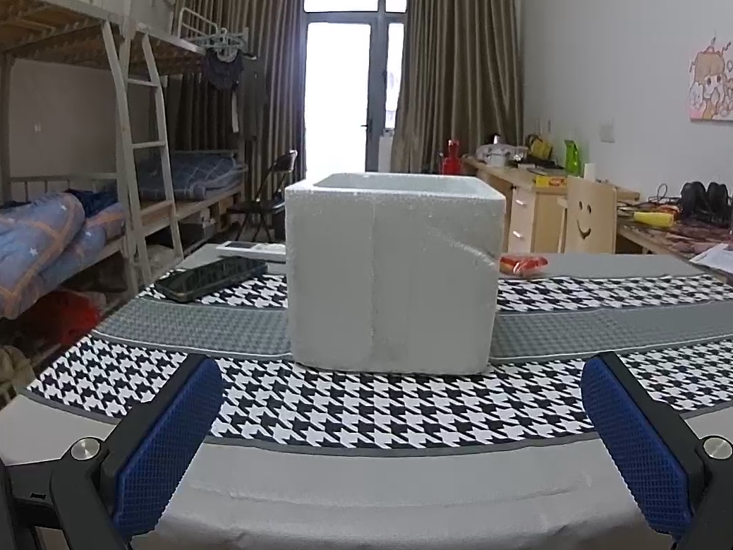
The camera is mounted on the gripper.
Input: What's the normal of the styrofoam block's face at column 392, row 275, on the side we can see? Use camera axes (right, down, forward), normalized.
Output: [-0.08, 0.32, -0.94]
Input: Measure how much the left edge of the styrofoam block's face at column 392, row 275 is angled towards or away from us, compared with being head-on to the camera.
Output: away by 2°
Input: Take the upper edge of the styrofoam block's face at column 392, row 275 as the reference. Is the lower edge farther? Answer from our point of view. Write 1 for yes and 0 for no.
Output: 1
